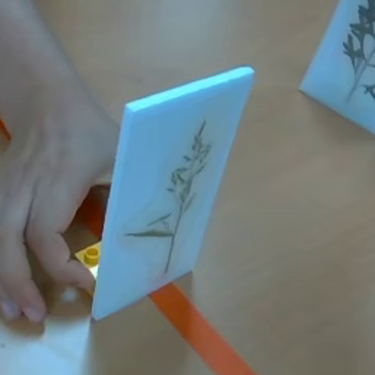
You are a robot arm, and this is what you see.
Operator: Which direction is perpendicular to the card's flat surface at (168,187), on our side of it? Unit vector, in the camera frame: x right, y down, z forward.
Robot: x=0.63, y=0.57, z=-0.52
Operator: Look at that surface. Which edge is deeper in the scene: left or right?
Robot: right
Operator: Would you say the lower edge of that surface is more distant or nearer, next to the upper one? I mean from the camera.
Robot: more distant
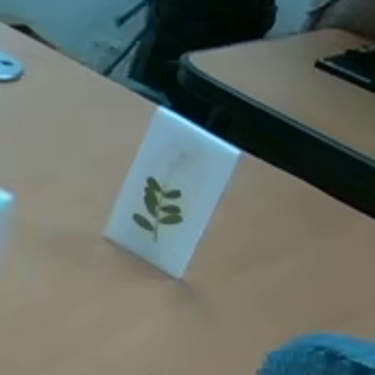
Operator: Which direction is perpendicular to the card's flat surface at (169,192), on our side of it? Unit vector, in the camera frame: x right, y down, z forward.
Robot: x=-0.40, y=0.24, z=-0.89
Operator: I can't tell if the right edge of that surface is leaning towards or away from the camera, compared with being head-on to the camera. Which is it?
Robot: towards
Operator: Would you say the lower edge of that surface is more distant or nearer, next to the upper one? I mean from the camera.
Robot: more distant
